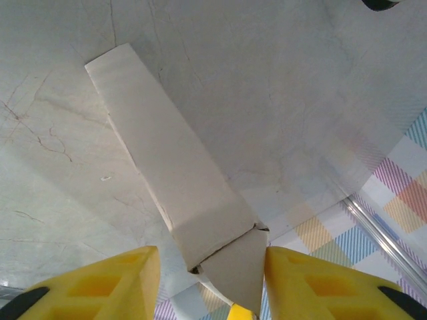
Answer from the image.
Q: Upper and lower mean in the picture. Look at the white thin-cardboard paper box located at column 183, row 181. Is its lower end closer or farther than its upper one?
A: closer
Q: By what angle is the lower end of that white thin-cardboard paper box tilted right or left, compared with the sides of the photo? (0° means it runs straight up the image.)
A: 33° right
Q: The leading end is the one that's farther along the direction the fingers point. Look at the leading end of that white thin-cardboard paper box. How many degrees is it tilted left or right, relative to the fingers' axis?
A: 35° left
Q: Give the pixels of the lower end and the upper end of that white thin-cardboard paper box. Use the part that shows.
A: column 266, row 308 and column 102, row 55
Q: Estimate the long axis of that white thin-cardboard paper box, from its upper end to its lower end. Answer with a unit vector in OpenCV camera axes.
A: [0.53, 0.70, -0.48]
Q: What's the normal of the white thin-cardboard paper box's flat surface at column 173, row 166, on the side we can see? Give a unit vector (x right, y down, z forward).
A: [-0.12, -0.52, -0.84]
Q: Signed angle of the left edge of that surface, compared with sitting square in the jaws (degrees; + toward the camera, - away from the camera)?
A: -7
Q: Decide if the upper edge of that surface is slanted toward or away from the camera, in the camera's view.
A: away from the camera
